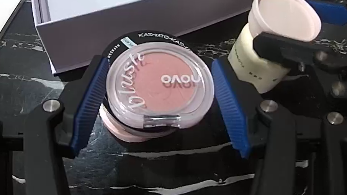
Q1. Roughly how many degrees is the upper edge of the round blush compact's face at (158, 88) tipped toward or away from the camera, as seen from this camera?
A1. away from the camera by 24 degrees

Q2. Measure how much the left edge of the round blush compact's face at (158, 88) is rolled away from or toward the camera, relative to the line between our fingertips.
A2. toward the camera by 7 degrees

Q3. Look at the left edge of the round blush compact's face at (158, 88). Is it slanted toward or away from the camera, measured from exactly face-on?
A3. toward the camera

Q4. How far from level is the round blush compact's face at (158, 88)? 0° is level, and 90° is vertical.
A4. 2 degrees

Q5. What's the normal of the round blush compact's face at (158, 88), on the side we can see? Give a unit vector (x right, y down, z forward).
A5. x=0.18, y=-0.38, z=-0.91

